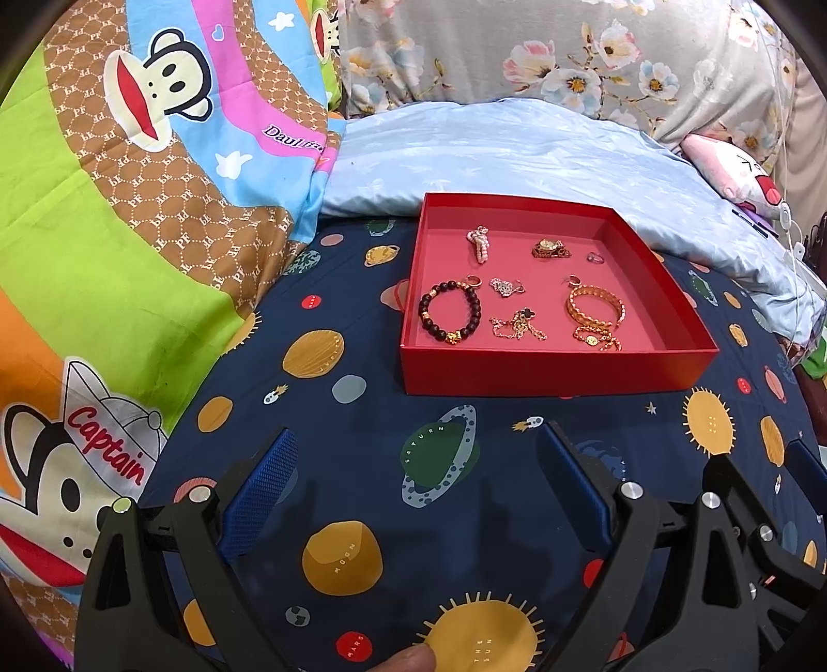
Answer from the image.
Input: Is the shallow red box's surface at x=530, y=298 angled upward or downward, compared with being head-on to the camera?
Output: Up
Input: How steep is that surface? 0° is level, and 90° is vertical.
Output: 1°
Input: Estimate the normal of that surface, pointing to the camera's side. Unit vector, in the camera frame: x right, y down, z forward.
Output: [-0.05, -0.68, -0.73]
